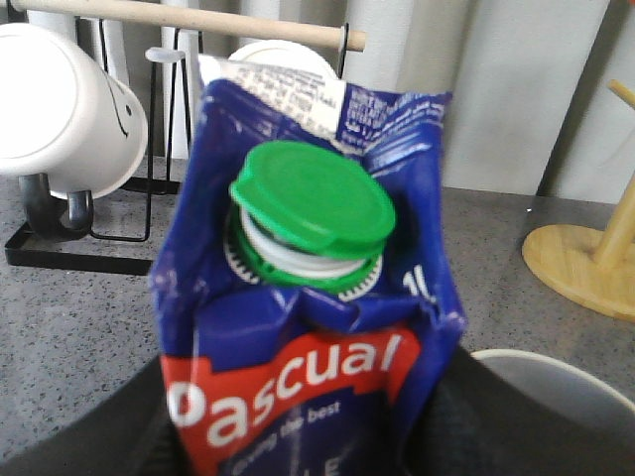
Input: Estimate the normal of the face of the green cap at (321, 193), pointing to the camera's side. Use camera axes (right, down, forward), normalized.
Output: (0.36, -0.67, -0.64)
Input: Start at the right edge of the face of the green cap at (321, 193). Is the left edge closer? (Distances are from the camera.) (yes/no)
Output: Yes.
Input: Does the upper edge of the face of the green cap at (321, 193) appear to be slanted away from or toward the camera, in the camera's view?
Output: Away from the camera.
